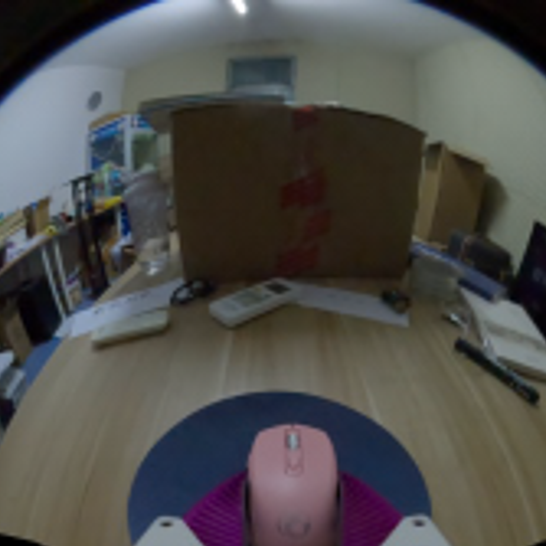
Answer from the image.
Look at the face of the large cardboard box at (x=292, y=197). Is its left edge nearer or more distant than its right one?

Nearer.

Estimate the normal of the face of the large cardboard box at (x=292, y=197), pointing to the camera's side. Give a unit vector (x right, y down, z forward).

[0.11, 0.38, -0.92]

